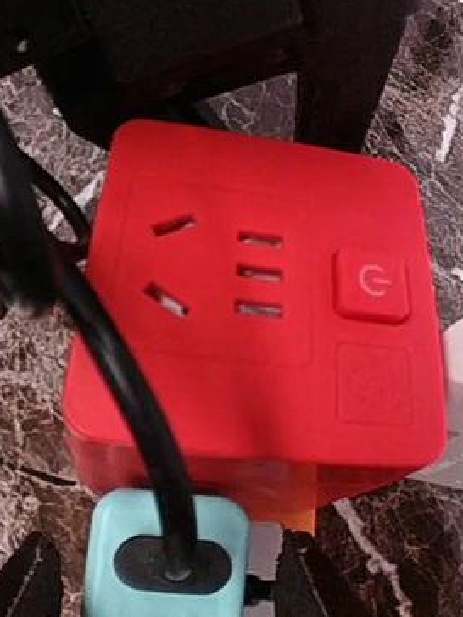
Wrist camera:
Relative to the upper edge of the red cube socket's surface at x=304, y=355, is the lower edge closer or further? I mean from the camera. closer
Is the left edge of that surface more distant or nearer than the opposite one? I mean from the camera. nearer
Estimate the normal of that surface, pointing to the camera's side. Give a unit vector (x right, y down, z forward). [0.17, -0.37, -0.92]
